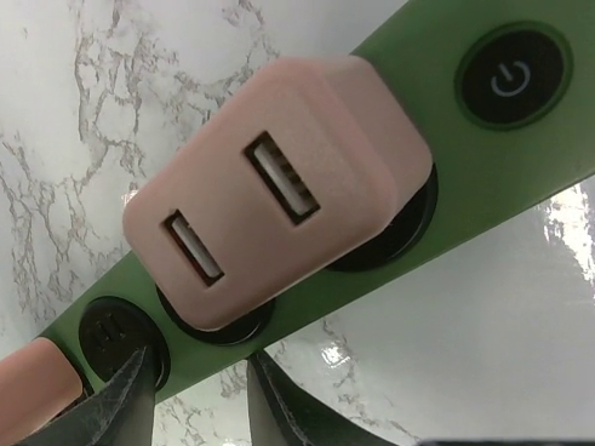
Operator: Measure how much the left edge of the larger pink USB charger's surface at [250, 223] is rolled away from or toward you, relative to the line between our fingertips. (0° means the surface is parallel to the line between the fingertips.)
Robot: 29 degrees away
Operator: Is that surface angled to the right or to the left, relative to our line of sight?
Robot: left
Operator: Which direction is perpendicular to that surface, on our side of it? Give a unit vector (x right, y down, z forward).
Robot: (-0.32, 0.23, -0.92)
